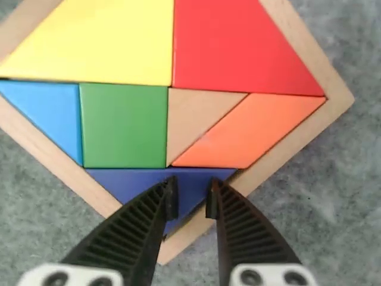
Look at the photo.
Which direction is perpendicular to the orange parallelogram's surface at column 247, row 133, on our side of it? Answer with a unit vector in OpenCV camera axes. [0.08, 0.24, -0.97]
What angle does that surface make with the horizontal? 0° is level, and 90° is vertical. 1 degree
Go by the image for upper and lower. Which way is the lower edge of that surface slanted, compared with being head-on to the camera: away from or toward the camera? away
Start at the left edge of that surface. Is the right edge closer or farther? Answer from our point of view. farther
